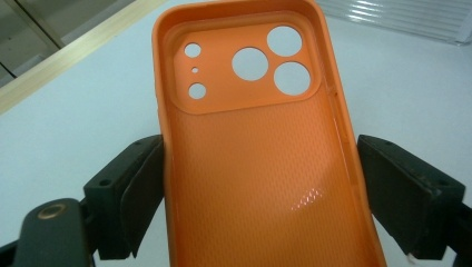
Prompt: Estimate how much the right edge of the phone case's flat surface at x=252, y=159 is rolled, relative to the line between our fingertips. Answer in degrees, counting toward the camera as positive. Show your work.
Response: Normal (right, down, forward): x=0.01, y=-0.20, z=-0.98
Line between the fingertips: x=1.00, y=0.01, z=0.00
Result: -1

